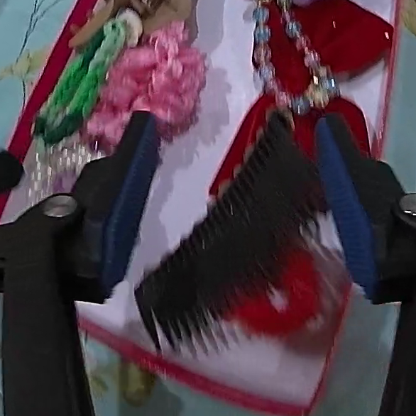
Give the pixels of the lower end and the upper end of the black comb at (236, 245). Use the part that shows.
(148, 341) and (318, 141)
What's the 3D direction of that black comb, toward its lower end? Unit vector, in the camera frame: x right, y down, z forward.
x=-0.50, y=0.70, z=0.51
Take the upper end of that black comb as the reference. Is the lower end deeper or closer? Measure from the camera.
deeper
